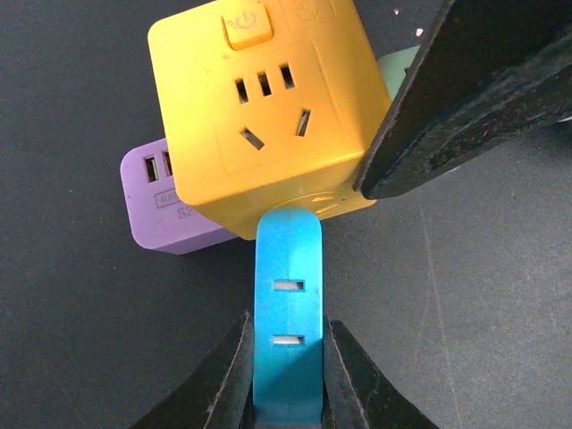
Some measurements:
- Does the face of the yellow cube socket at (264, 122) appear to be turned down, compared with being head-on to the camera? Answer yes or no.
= no
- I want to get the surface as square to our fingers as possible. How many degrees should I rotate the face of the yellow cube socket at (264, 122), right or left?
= turn it 8° right
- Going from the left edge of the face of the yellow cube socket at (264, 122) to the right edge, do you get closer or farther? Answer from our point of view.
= closer
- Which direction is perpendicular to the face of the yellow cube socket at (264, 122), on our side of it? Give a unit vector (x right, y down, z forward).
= (-0.13, -0.21, -0.97)
